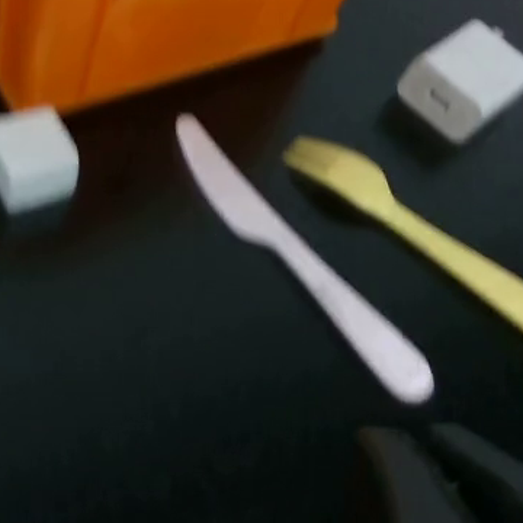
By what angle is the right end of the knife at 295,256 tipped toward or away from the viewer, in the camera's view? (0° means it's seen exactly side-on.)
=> 13° toward
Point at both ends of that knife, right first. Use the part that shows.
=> 433,393 and 168,129
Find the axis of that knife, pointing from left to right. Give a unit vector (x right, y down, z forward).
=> (0.67, 0.70, -0.24)
